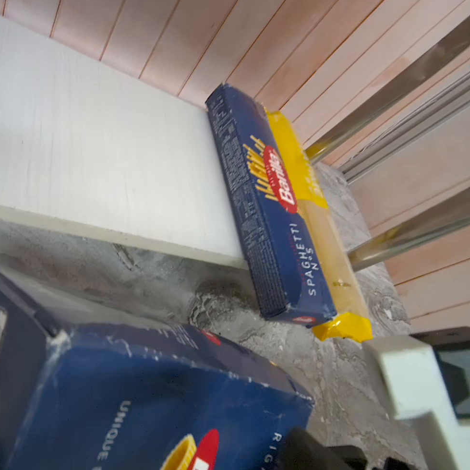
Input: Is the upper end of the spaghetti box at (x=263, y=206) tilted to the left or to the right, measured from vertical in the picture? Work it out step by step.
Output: Ends: upper (x=224, y=83); lower (x=301, y=328)
Result: Left
